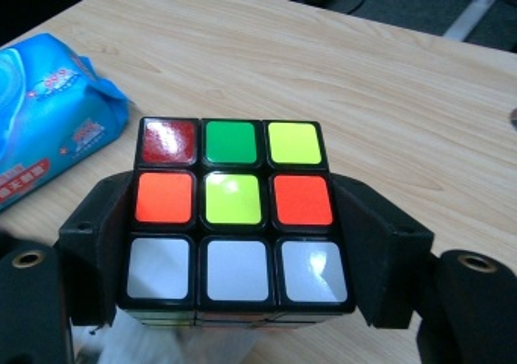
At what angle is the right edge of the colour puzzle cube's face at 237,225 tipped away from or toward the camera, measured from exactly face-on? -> 7 degrees away from the camera
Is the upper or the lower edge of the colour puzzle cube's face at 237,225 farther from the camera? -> the upper edge
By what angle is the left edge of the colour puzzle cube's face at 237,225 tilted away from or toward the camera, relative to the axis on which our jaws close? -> 0 degrees
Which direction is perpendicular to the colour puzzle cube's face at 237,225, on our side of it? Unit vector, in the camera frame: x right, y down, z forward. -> [0.17, -0.48, -0.86]
